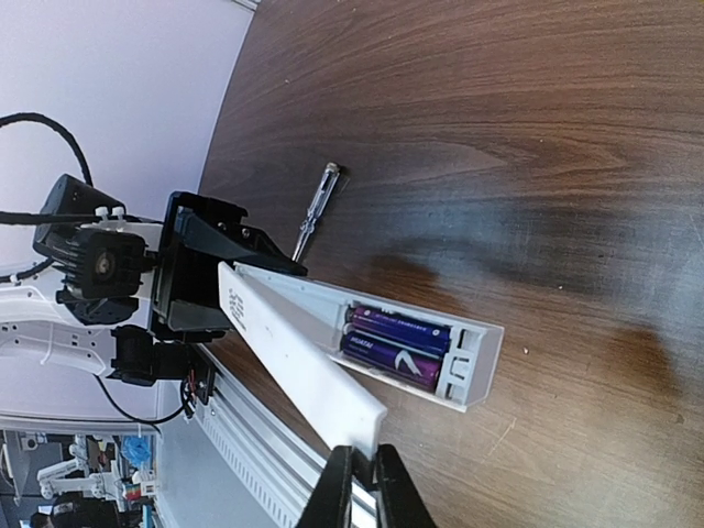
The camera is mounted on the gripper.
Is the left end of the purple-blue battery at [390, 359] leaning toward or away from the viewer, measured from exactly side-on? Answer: Away.
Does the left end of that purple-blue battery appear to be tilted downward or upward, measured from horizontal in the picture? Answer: Up.
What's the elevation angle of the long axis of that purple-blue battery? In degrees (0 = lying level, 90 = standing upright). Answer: 7°.
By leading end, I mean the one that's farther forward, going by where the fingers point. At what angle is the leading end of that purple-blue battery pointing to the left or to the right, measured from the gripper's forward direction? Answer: 48° left.
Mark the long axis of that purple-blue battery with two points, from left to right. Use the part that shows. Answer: [342, 339] and [439, 378]
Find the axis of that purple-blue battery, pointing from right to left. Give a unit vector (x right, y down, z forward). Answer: (-0.73, -0.18, 0.66)
